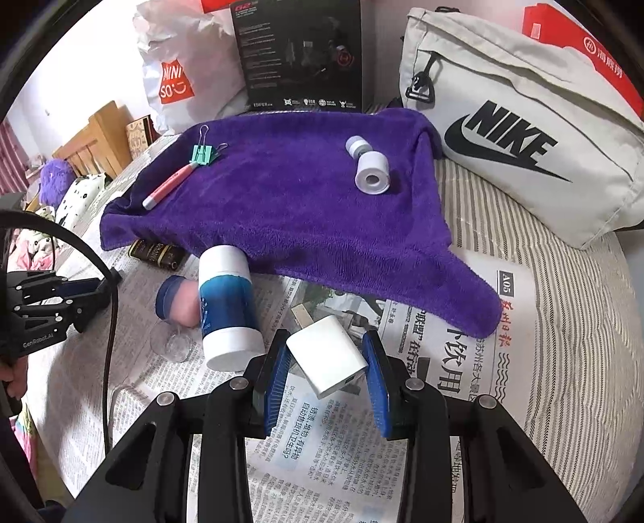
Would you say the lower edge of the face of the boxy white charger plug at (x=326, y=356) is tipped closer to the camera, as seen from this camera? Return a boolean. True
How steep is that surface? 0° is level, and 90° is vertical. 6°.
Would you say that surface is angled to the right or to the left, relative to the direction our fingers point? To the left.
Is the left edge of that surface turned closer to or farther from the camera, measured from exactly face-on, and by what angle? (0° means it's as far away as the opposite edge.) 7° farther from the camera.
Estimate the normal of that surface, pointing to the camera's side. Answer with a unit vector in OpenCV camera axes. [-0.14, -0.52, -0.84]
